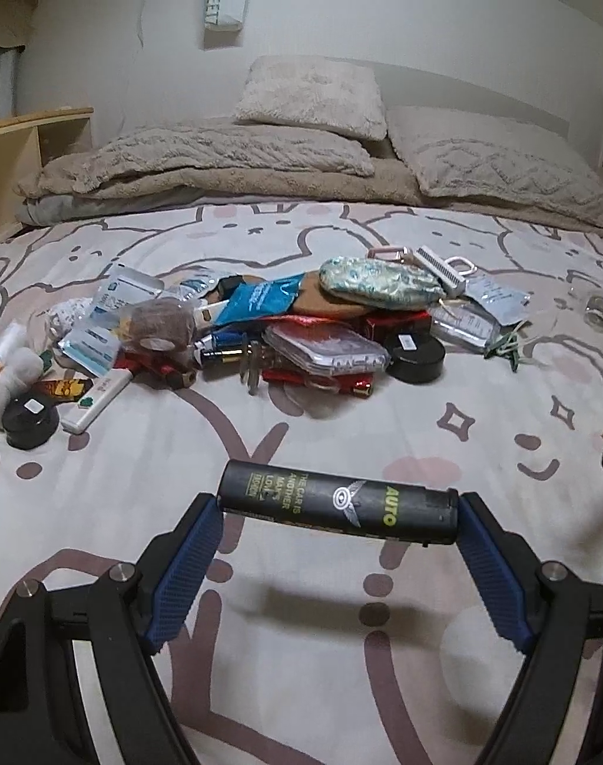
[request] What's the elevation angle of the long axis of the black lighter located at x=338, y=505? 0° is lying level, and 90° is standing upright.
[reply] 2°
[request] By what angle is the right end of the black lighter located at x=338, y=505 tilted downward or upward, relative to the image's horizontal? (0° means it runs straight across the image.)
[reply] 9° downward
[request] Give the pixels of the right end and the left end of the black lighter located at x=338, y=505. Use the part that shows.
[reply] x=458, y=520 and x=219, y=482
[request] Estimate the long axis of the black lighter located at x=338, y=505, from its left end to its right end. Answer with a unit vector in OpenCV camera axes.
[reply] [0.97, 0.13, -0.20]
